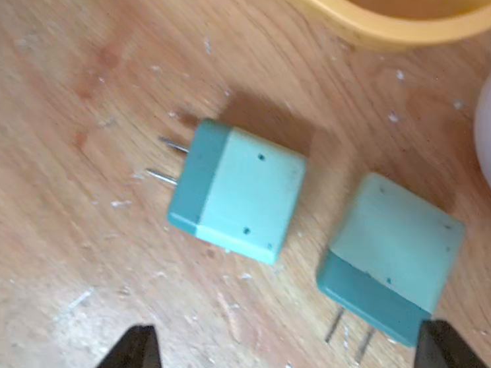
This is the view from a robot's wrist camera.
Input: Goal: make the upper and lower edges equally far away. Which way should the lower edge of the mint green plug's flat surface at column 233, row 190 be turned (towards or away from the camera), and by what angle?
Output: Turn it towards the camera by 2°
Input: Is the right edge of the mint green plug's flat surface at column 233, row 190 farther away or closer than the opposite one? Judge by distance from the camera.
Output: Closer
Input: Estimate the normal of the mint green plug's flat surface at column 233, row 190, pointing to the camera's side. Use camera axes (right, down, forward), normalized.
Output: (-0.13, 0.03, -0.99)
